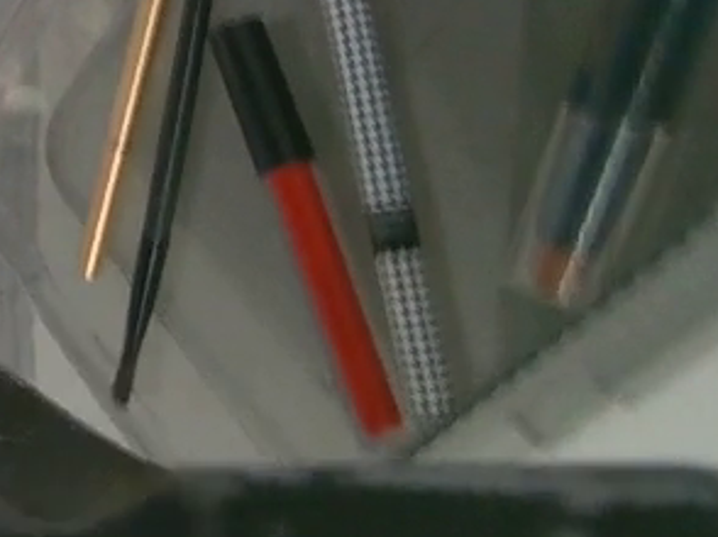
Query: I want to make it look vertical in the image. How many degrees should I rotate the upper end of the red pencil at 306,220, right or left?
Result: Turn it right by 20 deg.
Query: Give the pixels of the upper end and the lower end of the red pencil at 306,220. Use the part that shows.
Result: 233,20 and 384,435
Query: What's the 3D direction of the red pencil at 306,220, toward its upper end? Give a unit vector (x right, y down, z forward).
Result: (-0.30, -0.95, -0.02)
